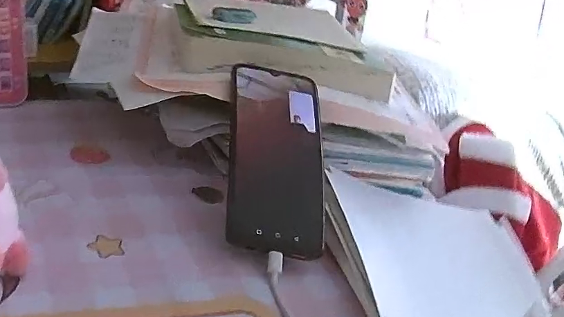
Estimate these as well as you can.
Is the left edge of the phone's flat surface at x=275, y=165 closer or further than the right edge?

Closer

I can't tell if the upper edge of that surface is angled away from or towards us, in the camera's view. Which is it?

Away

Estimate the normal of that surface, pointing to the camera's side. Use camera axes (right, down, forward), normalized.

x=0.28, y=-0.50, z=-0.82

